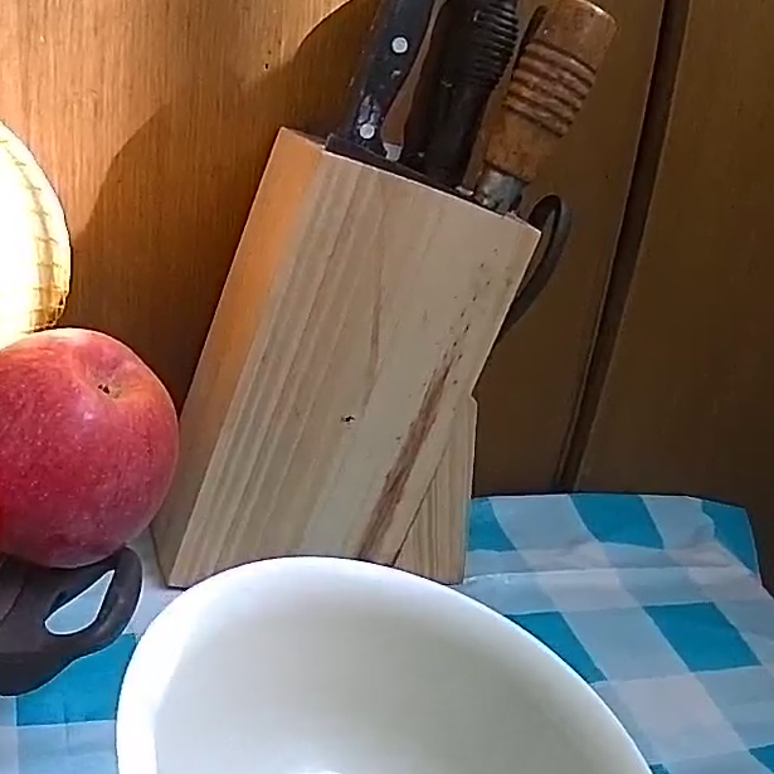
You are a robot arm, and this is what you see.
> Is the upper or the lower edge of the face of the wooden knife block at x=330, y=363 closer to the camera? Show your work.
Normal (right, down, forward): [0.31, 0.41, -0.86]
Result: the upper edge
